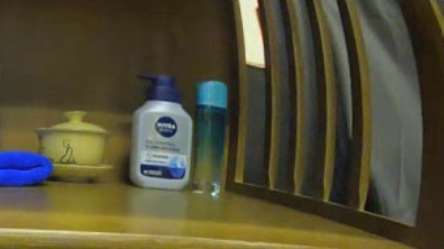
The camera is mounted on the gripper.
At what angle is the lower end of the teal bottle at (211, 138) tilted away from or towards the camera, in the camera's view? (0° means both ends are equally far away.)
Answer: towards the camera by 2 degrees
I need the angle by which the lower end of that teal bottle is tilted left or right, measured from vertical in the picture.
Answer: left by 2 degrees
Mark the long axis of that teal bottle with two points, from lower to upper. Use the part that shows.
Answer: (207, 196) and (211, 80)
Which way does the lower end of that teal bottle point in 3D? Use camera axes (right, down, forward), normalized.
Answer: x=-0.07, y=1.00, z=-0.06
